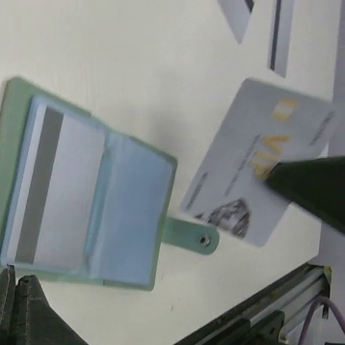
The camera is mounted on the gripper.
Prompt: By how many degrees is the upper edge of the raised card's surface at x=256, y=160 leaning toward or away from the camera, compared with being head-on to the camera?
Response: 2° away

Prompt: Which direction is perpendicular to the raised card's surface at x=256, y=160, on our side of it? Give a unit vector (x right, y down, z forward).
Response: x=-0.20, y=-0.01, z=-0.98

